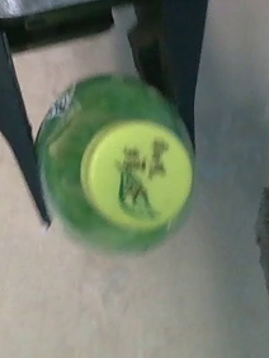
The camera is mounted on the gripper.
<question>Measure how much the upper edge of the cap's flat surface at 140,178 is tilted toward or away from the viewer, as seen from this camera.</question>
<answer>toward by 7 degrees</answer>
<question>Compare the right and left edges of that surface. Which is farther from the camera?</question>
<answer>right</answer>
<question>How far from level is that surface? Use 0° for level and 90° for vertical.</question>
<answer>15 degrees</answer>
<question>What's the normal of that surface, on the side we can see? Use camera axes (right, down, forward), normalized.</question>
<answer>x=0.18, y=0.13, z=-0.98</answer>
